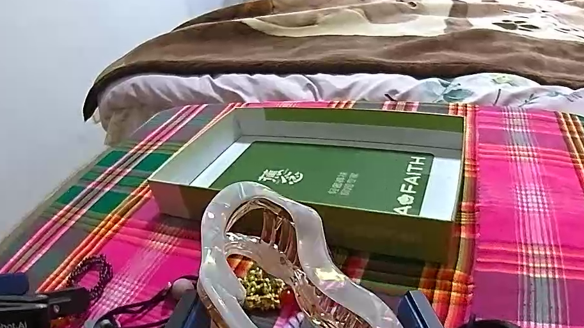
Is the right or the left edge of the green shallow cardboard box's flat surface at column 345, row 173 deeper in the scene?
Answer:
The left edge
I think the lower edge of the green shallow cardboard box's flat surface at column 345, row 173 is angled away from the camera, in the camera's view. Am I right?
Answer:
Nope
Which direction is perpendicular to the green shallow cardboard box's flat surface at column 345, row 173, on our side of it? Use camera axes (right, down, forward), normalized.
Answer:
[-0.17, -0.84, -0.52]
